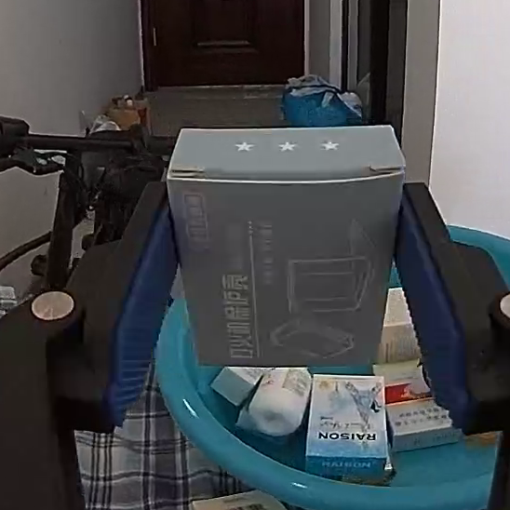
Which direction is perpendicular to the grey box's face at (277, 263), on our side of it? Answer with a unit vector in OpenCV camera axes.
[-0.04, 0.66, -0.75]

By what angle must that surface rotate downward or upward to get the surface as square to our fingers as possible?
turn it upward by 5°

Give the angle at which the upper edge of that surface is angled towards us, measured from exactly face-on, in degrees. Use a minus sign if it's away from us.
42

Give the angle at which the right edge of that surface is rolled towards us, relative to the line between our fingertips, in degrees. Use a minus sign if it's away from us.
0

